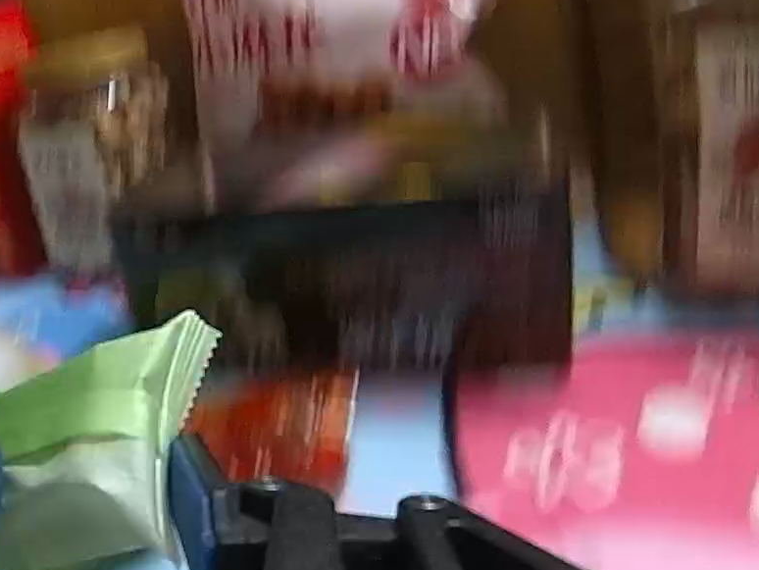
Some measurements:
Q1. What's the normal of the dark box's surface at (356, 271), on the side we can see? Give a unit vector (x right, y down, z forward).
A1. [-0.15, 0.40, -0.90]

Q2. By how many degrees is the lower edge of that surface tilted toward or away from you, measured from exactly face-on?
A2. 23 deg away

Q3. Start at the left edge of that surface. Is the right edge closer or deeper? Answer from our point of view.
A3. closer

